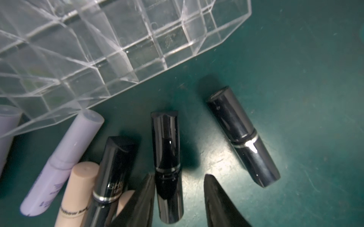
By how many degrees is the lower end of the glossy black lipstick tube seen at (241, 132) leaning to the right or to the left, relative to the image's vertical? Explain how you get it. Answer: Ends: lower (270, 185); upper (217, 91)
Result: Right by 30 deg.
